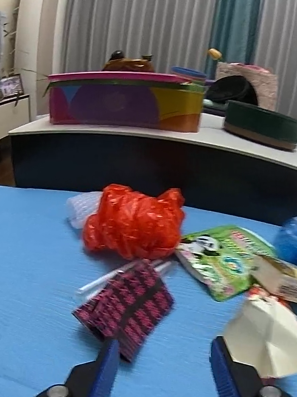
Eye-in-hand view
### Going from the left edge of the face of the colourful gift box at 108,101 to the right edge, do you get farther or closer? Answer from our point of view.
closer

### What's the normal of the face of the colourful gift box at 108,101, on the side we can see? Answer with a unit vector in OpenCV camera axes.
x=-0.23, y=0.45, z=-0.86

